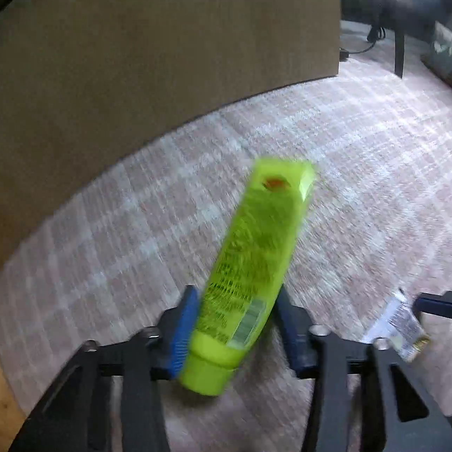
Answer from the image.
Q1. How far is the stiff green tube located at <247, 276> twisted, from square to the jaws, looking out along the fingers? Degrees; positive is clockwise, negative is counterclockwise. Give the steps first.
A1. Ends: upper <288, 154>; lower <200, 393>
Axis, lower to upper (right, down, forward): [0.35, -0.92, 0.17]
Fingers: [0.04, -0.23, 0.97]
Result: 22

